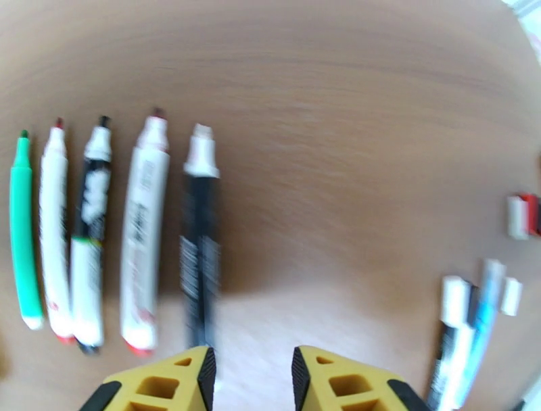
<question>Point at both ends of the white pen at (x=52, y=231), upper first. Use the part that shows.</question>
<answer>(x=59, y=117) and (x=67, y=343)</answer>
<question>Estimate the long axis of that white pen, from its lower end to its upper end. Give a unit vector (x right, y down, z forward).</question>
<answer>[-0.06, -0.99, 0.09]</answer>
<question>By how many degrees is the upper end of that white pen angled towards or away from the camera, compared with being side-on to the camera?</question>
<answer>Away from the camera by 2°</answer>
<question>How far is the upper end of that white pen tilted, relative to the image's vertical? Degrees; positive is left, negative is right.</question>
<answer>2</answer>
